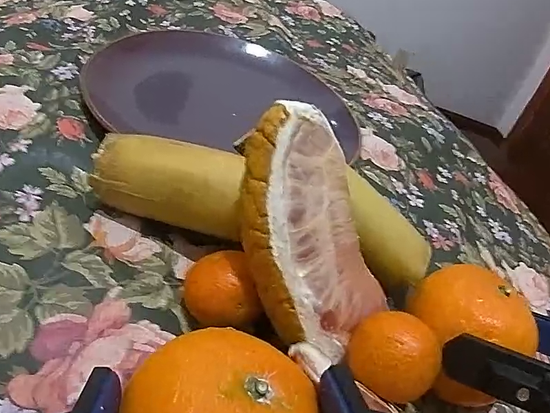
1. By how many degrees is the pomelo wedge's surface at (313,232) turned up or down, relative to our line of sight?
9 degrees up
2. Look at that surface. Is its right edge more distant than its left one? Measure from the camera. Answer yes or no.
yes
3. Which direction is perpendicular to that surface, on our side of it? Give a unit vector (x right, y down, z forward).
(0.69, -0.15, -0.71)
